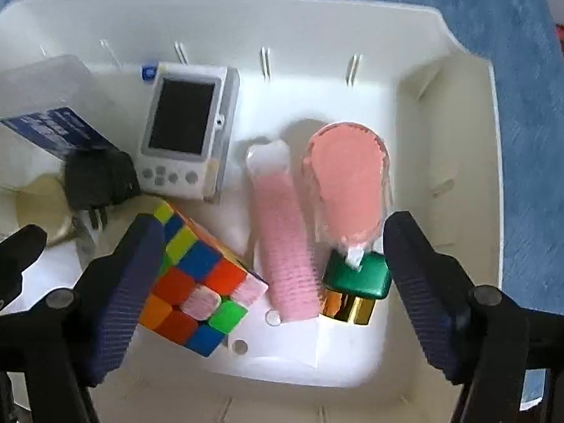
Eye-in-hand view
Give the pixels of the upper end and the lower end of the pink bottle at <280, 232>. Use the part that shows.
<264, 143> and <298, 321>
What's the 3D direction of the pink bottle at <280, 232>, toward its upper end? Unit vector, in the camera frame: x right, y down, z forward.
[-0.18, -0.93, 0.31]
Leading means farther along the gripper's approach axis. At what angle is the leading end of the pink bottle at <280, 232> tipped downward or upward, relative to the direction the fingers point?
upward by 43 deg
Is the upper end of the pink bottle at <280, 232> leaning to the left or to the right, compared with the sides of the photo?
to the left
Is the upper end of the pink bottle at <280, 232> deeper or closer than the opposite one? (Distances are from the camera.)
deeper
